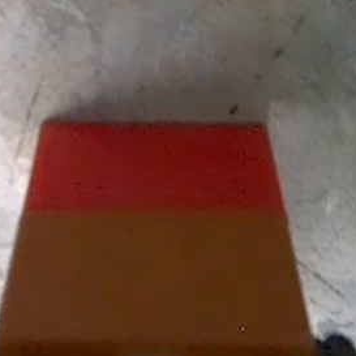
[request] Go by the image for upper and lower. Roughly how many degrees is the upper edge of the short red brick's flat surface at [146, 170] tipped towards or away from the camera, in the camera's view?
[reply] away by 50°
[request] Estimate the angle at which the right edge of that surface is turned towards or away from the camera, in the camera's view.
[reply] away by 3°
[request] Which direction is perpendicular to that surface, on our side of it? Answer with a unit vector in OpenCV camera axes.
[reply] x=0.05, y=-0.76, z=-0.65
